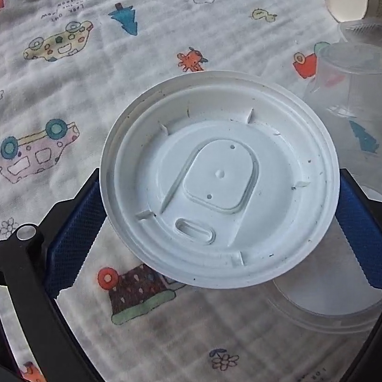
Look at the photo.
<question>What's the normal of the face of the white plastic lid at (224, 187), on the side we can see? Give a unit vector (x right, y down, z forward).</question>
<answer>(-0.08, -0.23, -0.97)</answer>
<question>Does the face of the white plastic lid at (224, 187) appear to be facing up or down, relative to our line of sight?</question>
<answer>Up.</answer>
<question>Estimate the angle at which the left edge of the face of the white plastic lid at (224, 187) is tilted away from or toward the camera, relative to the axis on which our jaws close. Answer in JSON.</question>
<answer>{"direction": "none", "degrees": 0}</answer>
